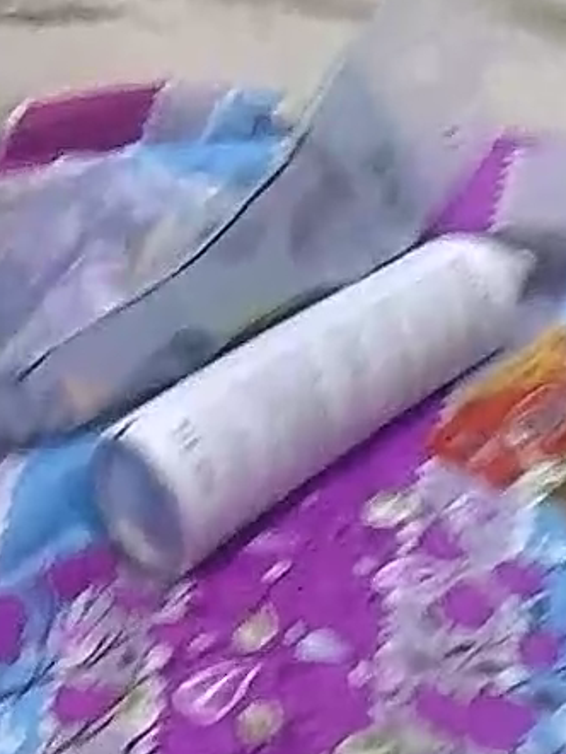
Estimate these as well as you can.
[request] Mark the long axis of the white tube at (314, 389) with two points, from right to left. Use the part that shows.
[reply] (530, 255) and (109, 539)
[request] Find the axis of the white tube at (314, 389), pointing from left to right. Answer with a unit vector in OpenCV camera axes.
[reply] (0.70, -0.41, 0.59)
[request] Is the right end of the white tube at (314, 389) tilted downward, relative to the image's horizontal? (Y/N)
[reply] N
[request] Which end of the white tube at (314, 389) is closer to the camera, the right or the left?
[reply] Left.
